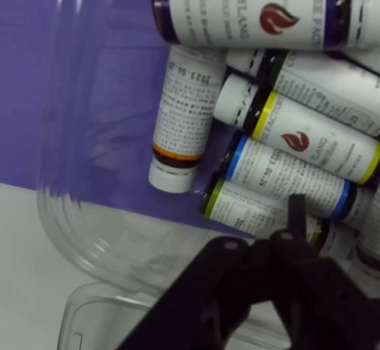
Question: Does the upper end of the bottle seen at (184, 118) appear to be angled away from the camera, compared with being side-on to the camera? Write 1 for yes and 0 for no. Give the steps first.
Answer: Ends: upper (203, 42); lower (166, 192)
Axis, lower to upper (right, down, forward): [0.21, -0.84, -0.50]
Result: 0

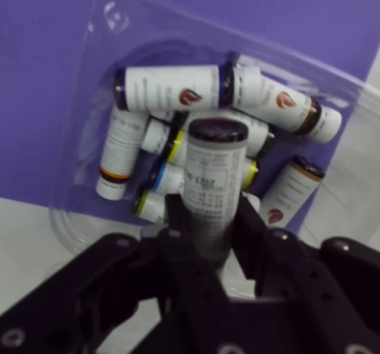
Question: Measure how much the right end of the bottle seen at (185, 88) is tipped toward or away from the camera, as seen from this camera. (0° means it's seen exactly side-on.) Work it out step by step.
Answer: Ends: right (260, 85); left (113, 91)
Axis, left to right (right, down, forward): [1.00, -0.03, 0.07]
Result: away by 4°

